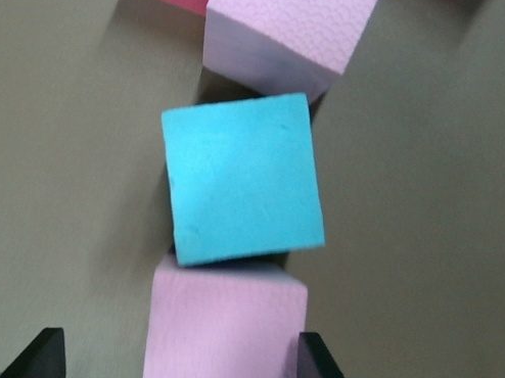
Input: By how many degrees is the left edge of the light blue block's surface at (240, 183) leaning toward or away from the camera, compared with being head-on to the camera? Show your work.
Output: Normal (right, down, forward): x=0.12, y=-0.07, z=-0.99
Result: 5 deg toward the camera
